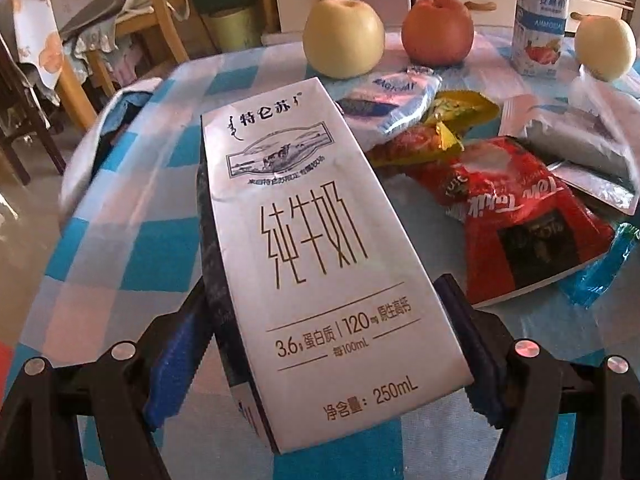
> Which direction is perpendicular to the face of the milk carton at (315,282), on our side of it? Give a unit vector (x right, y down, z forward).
(-0.10, -0.42, -0.90)
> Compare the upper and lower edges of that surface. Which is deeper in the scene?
the upper edge
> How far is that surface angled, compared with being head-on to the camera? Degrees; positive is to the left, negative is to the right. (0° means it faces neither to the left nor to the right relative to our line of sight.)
7
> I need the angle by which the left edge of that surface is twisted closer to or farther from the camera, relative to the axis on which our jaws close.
farther from the camera by 5°
